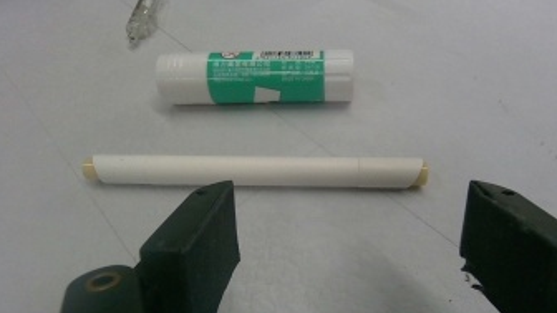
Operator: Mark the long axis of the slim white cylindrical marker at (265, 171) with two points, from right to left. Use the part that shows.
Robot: (427, 173) and (83, 169)
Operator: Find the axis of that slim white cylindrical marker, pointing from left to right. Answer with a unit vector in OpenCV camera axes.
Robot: (0.99, 0.01, -0.15)
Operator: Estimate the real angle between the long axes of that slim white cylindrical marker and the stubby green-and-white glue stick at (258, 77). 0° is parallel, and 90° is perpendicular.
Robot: 2 deg
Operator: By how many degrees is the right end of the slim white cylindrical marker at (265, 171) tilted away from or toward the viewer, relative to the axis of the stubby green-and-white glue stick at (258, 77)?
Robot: 0 deg
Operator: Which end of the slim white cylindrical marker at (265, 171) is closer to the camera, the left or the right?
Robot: Right
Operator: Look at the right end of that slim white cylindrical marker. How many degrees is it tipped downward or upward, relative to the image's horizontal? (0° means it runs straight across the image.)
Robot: Down by 1 deg
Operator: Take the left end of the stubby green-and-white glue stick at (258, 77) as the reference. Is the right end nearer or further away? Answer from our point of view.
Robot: Nearer
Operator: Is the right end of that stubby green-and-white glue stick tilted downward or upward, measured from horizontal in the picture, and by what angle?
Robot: Up by 2 deg
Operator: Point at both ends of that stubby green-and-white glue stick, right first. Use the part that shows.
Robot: (353, 74) and (156, 82)
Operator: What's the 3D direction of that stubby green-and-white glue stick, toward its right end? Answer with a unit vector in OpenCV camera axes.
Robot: (0.99, -0.03, -0.15)
